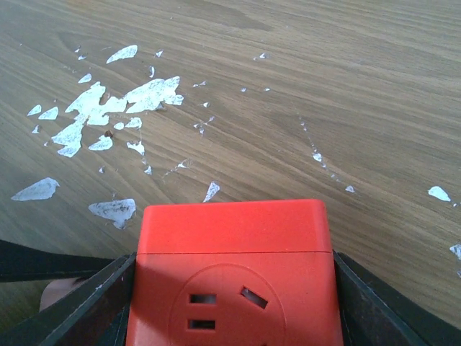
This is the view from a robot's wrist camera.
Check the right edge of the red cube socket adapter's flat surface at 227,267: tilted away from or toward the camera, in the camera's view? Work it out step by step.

Normal (right, down, forward): x=-0.14, y=-0.42, z=-0.90
Result: Toward

